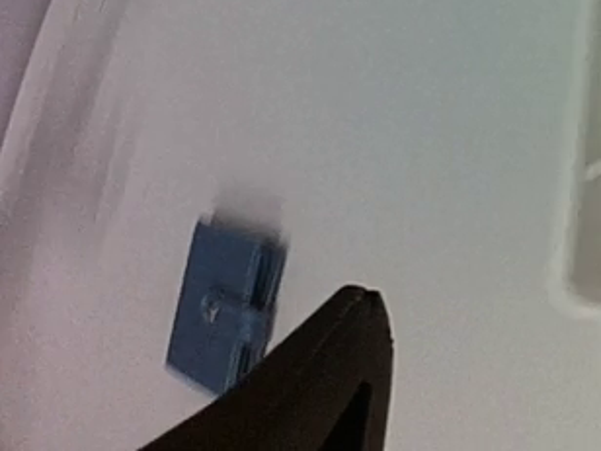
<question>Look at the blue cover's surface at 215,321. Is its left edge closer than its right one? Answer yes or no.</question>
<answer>No</answer>
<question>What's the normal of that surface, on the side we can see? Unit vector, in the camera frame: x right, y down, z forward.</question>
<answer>(-0.66, -0.21, -0.72)</answer>
